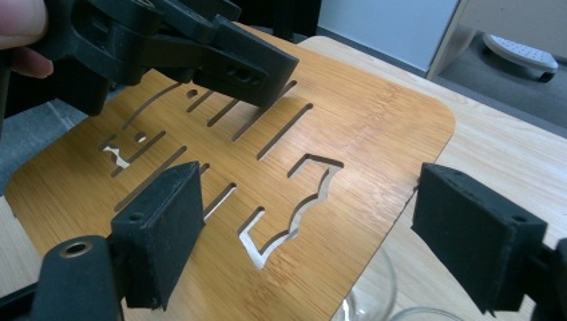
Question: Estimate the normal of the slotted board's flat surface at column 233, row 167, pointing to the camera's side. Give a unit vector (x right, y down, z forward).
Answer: [-0.16, -0.50, -0.85]

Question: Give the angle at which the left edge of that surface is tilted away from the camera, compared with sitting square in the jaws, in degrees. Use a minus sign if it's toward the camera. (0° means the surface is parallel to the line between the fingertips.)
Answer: 10

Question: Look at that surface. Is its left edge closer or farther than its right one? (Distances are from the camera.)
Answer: farther

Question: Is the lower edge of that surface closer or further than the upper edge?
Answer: closer

